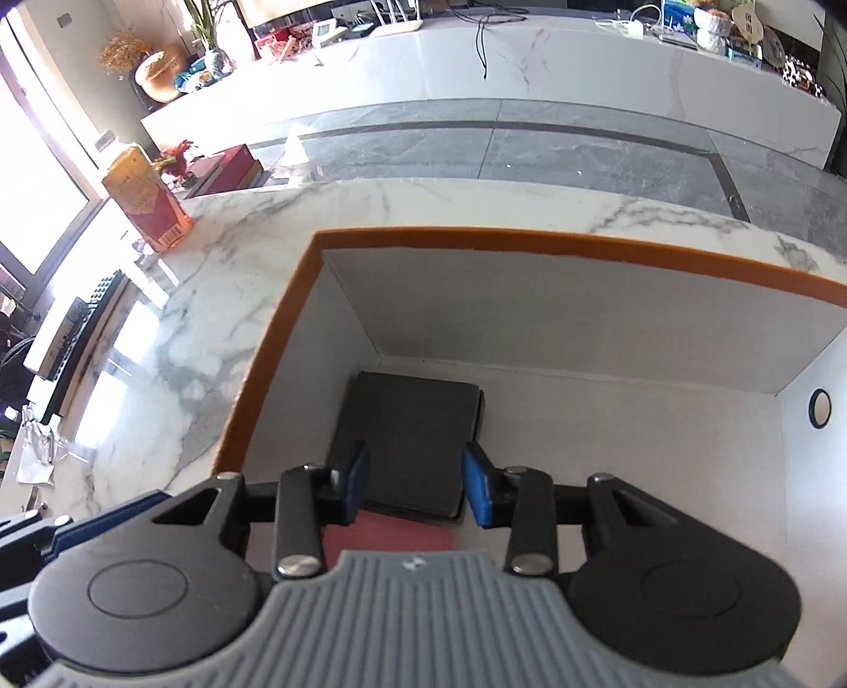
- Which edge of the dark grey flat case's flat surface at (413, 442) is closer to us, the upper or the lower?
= lower
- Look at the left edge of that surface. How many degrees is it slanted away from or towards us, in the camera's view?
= away by 13 deg
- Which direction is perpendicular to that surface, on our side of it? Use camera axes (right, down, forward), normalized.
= (-0.19, -0.52, -0.83)
